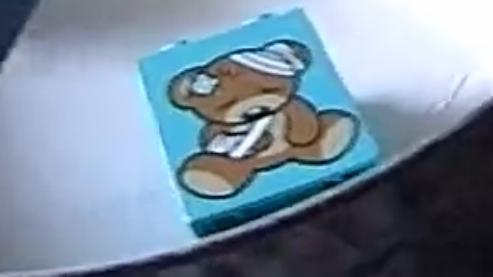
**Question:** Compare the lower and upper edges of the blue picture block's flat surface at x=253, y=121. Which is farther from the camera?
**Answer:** Upper

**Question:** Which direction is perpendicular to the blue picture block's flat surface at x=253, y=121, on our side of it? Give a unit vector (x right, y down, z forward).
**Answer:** [-0.24, -0.61, -0.76]

